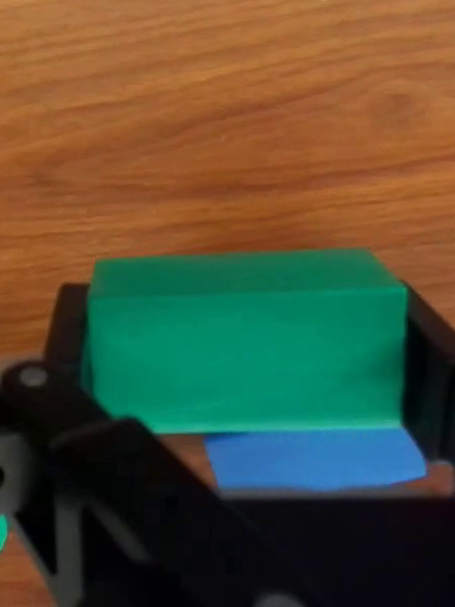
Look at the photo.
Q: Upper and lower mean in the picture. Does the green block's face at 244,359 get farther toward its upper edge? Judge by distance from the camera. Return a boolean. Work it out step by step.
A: Normal (right, down, forward): (0.14, 0.23, -0.96)
Result: False
